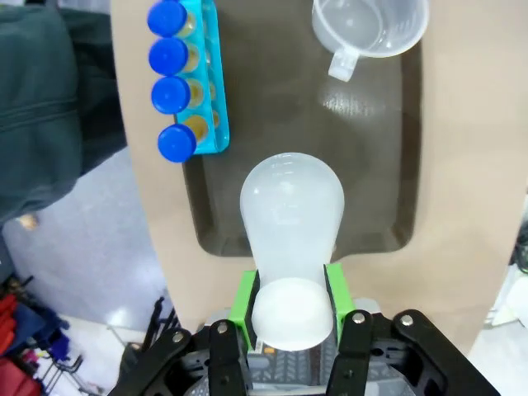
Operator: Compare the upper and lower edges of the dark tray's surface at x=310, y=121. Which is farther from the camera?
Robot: Lower
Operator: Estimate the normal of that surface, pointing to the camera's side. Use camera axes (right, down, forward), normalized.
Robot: [-0.11, 0.39, -0.91]
